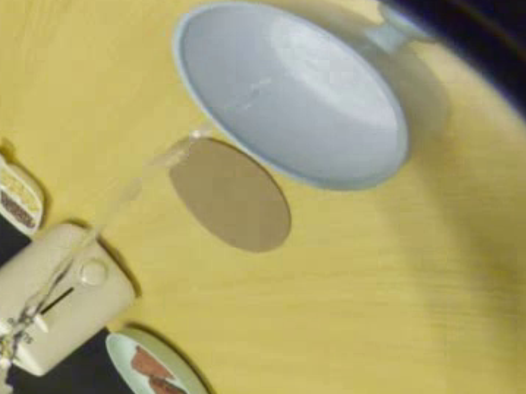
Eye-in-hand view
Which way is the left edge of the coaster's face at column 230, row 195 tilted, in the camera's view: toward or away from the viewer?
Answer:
Away
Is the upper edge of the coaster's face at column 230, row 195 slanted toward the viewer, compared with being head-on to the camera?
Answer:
Yes
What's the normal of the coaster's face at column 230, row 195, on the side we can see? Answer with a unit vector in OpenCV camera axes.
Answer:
[-0.58, 0.47, -0.67]
